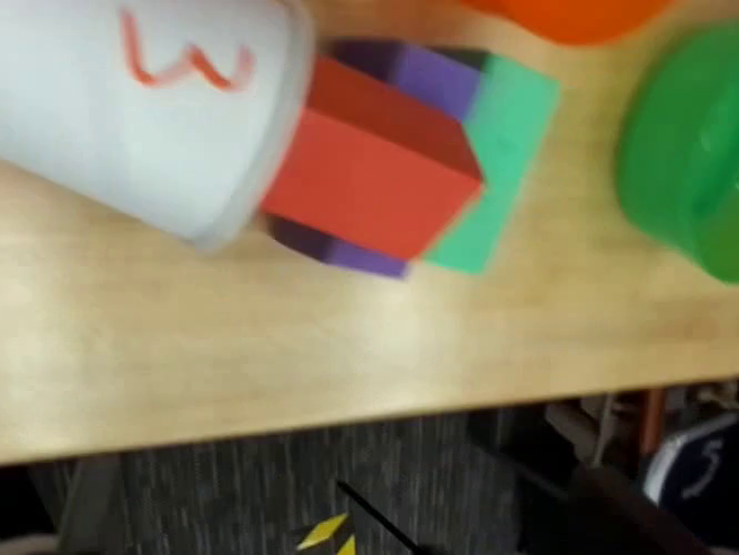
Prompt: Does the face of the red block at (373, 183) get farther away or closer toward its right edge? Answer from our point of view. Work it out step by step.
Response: Normal (right, down, forward): [0.34, 0.64, -0.69]
Result: farther away

